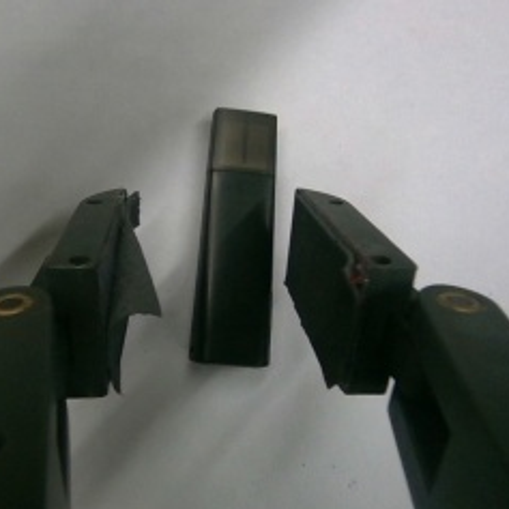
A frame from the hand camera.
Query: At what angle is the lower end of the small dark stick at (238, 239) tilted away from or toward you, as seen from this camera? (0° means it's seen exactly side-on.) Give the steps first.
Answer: Ends: lower (228, 365); upper (249, 109)
Axis, upper to lower (right, down, forward): [-0.08, 0.99, -0.13]
Result: Toward by 10°.
